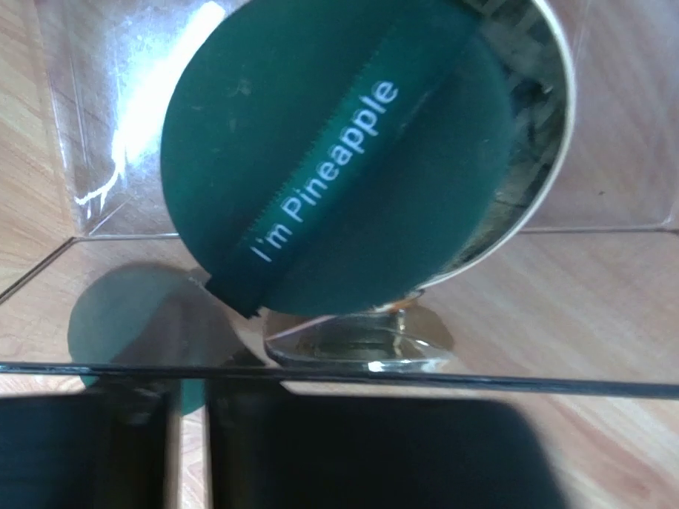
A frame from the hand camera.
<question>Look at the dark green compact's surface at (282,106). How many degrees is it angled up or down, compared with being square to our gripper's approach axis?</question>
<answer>32° up</answer>
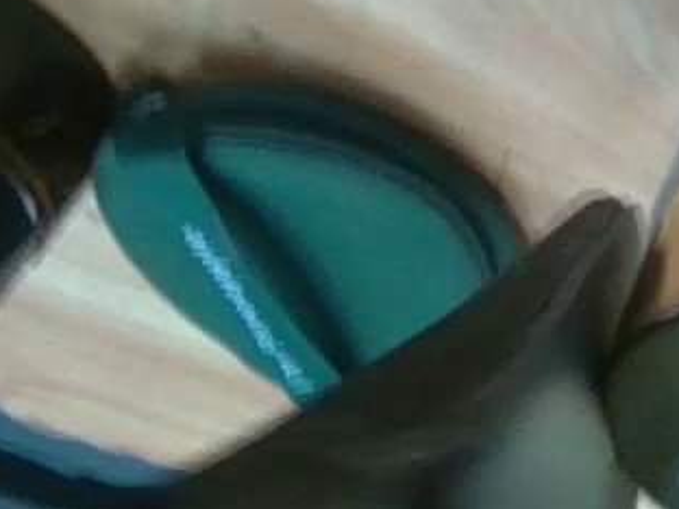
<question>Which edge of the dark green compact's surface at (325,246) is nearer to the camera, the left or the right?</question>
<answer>Right</answer>
